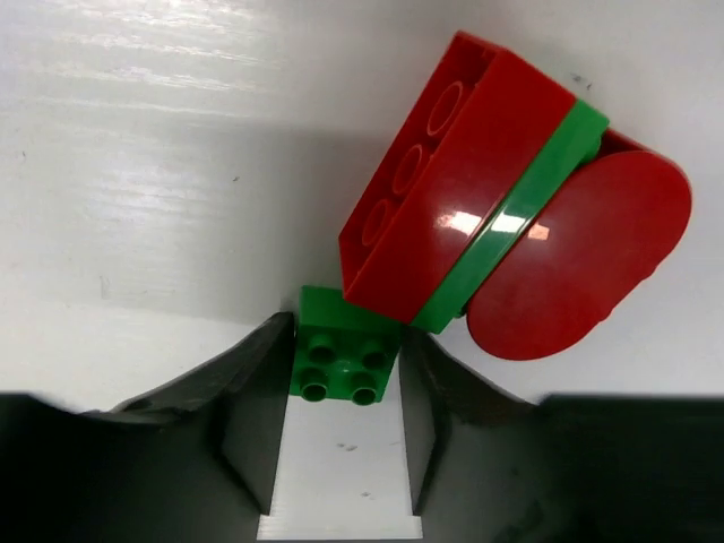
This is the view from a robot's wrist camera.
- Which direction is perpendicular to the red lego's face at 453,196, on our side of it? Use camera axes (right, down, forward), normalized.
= (0.04, 0.53, -0.85)
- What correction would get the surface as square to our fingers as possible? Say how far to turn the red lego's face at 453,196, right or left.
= turn it left by 3°
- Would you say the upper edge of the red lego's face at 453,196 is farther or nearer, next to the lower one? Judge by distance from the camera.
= nearer
